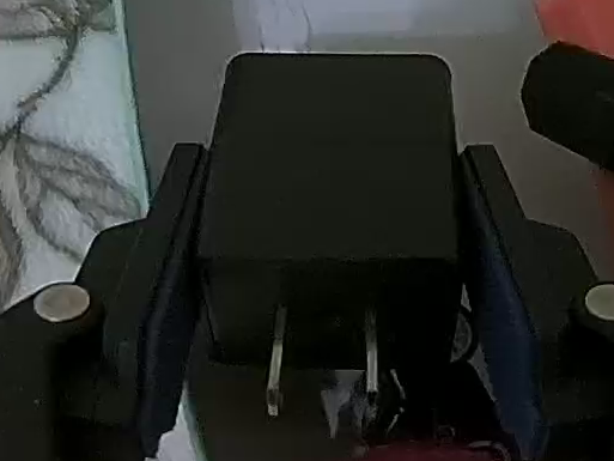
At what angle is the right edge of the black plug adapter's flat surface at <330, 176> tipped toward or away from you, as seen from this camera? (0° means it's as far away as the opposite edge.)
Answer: 2 deg away from me.
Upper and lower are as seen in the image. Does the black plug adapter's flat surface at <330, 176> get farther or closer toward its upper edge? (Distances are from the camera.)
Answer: Farther.
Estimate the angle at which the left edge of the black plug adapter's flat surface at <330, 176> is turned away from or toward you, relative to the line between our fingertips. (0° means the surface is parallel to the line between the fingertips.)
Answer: 1 deg toward me.
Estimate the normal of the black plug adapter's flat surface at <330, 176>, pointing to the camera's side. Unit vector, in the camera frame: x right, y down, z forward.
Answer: (0.01, -0.48, -0.88)
